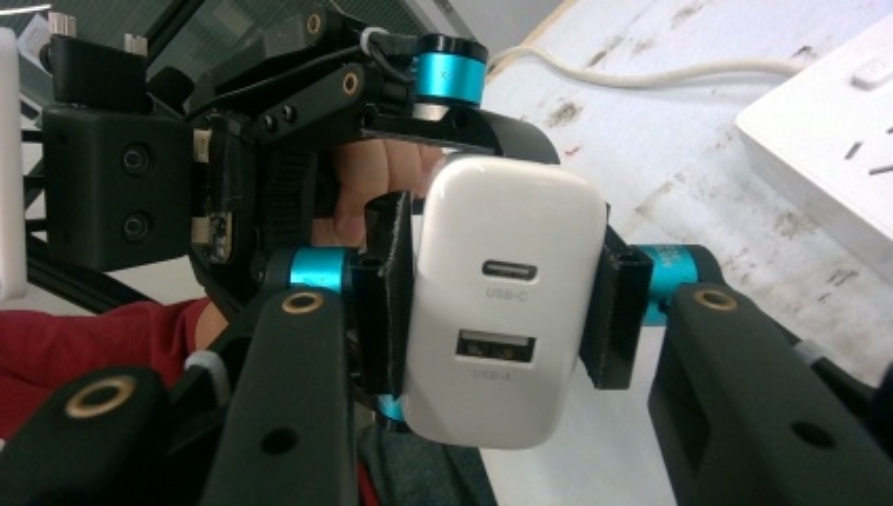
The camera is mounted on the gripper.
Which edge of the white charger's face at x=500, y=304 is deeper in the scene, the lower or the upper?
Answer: The lower edge.
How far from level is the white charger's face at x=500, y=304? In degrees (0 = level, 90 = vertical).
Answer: 66°.
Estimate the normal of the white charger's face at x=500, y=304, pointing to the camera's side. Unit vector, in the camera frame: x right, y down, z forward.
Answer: x=-0.02, y=0.18, z=-0.98
